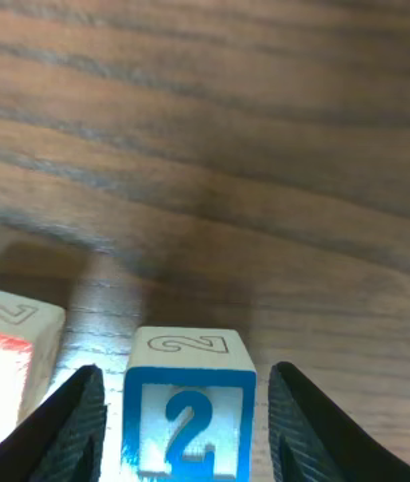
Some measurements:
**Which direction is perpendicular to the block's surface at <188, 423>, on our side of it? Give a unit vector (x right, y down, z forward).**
x=0.13, y=0.01, z=-0.99

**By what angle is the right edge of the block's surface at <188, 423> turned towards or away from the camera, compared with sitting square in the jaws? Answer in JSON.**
{"direction": "away", "degrees": 5}

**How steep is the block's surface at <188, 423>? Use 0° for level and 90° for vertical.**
6°

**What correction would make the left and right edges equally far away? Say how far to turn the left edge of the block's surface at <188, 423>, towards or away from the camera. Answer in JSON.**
{"turn": "away", "degrees": 6}

